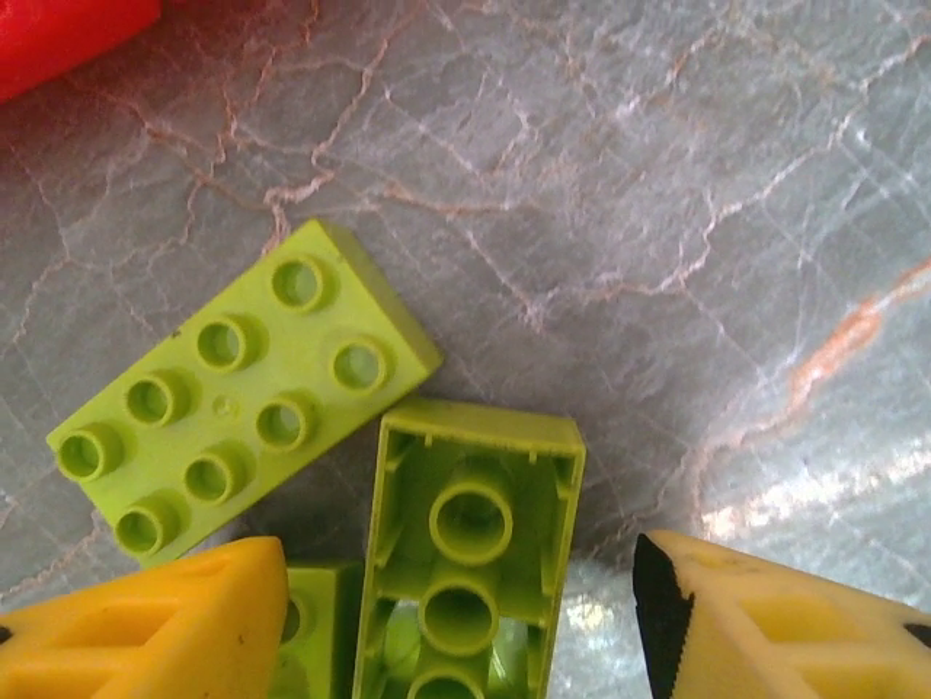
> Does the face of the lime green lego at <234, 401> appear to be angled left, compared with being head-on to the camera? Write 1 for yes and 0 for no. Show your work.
Normal (right, down, forward): (-0.11, 0.10, -0.99)
Result: 1
